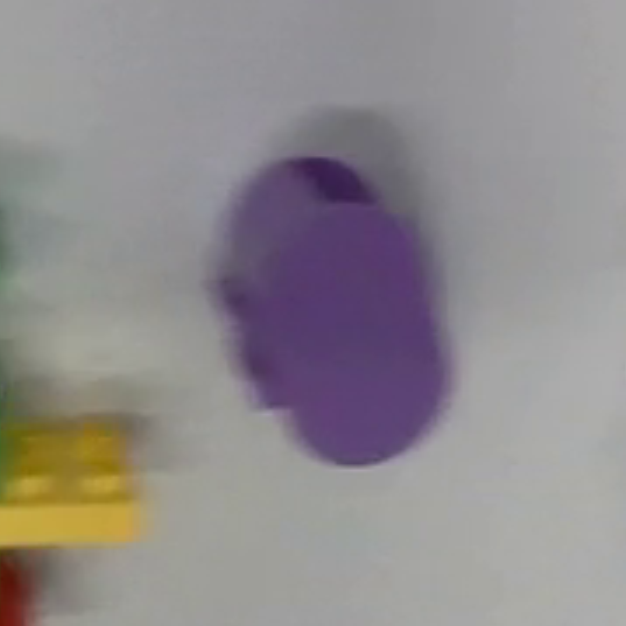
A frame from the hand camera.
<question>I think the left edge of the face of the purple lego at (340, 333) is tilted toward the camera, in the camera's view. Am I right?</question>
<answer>yes</answer>
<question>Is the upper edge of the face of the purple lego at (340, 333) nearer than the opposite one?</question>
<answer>yes</answer>
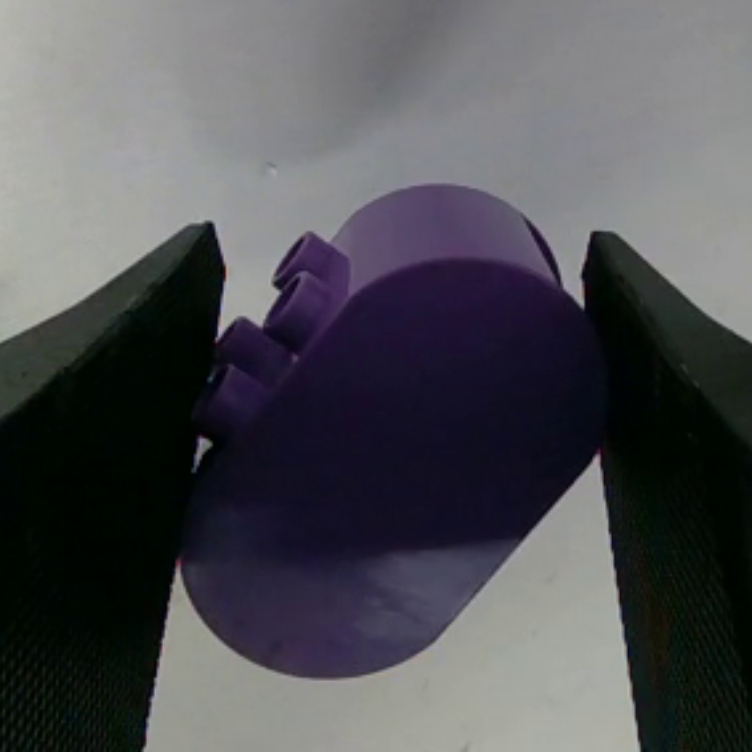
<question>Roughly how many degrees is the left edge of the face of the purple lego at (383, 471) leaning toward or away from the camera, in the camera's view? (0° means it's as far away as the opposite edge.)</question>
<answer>5° toward the camera</answer>
